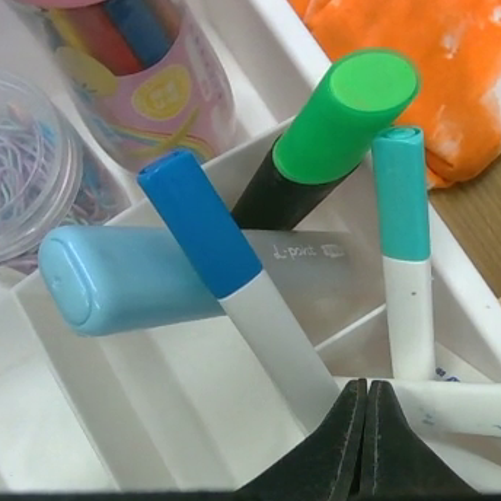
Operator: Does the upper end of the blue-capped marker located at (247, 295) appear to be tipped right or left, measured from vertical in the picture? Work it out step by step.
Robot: Ends: upper (159, 159); lower (328, 420)
Result: left
